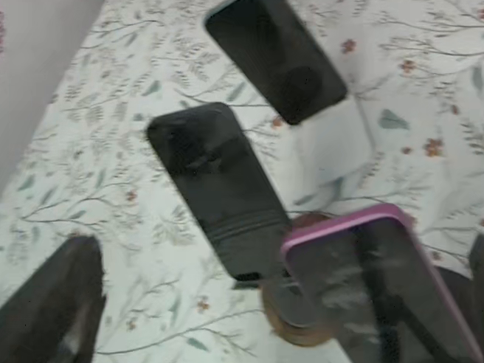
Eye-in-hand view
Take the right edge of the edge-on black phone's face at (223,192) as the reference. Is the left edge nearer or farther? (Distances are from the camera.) Farther.
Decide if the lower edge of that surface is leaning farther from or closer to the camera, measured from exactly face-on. Farther from the camera.
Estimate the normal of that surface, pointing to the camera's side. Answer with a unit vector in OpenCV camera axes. [-0.24, 0.70, -0.68]
